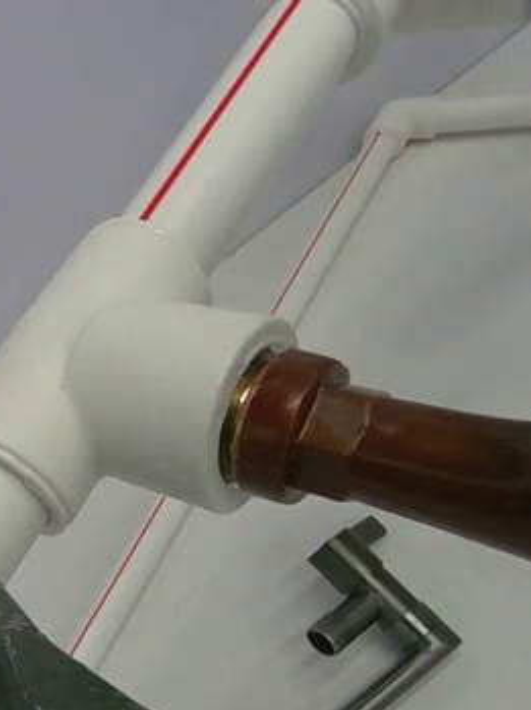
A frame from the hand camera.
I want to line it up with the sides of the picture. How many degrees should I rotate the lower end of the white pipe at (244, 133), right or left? turn it right by 36°
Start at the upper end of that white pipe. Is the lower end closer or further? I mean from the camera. closer
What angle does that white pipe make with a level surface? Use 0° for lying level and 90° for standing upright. 3°
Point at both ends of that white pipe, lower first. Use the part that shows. (165, 241) and (338, 6)
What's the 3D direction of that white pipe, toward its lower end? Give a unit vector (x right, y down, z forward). [-0.40, 0.68, -0.61]
